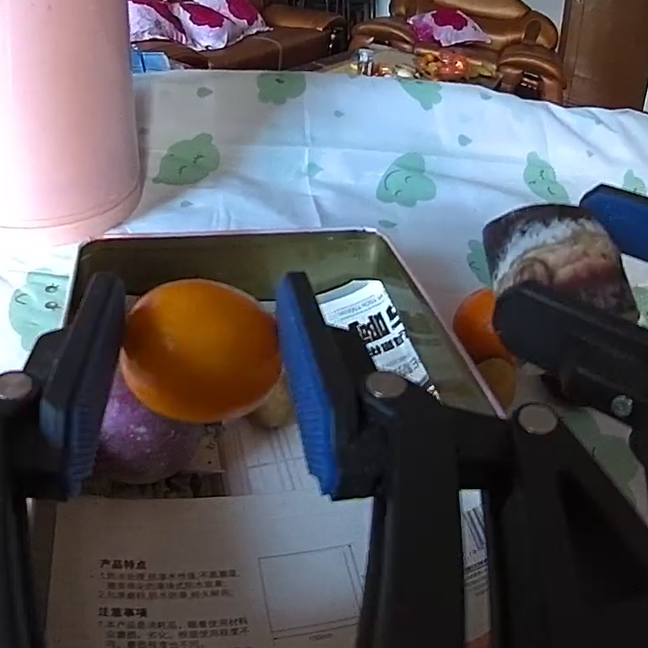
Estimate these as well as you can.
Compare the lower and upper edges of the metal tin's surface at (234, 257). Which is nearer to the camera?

upper

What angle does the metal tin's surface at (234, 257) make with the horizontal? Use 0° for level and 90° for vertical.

89°

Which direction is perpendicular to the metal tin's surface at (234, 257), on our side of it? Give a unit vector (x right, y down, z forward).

(0.23, 0.66, -0.71)

